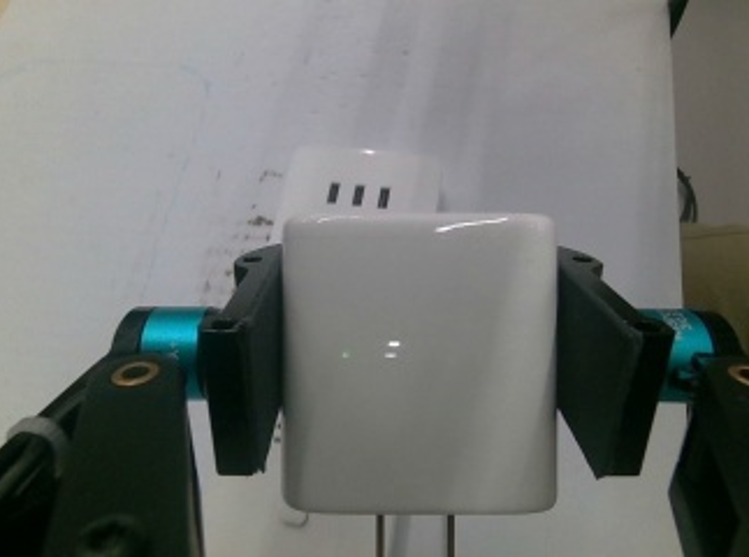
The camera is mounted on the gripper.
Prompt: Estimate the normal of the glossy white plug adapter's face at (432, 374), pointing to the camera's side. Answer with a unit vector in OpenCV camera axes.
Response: x=-0.01, y=-0.02, z=-1.00

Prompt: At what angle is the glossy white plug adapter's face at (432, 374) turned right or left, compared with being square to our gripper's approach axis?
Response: Left by 2 degrees.

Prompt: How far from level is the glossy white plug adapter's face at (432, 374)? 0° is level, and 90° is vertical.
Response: 23 degrees.

